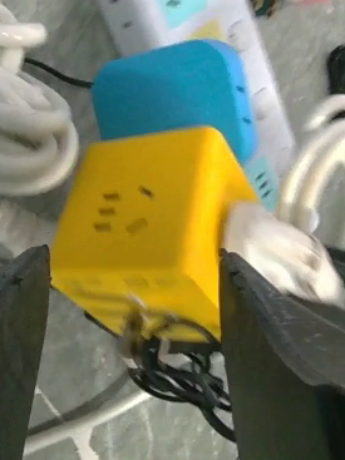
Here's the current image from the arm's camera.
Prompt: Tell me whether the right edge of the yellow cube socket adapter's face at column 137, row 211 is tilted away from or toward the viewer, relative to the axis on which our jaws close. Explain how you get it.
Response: Normal (right, down, forward): x=-0.32, y=-0.47, z=-0.82
Line between the fingertips: x=1.00, y=0.01, z=0.03
Result: Toward

